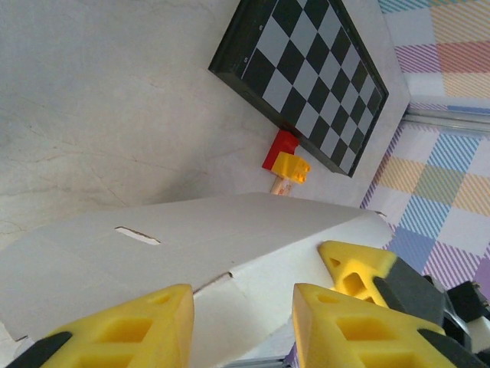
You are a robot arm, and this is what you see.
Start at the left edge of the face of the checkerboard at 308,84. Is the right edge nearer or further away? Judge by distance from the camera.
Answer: further away
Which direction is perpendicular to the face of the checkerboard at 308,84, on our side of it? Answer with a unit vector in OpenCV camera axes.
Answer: (0.67, 0.29, -0.68)
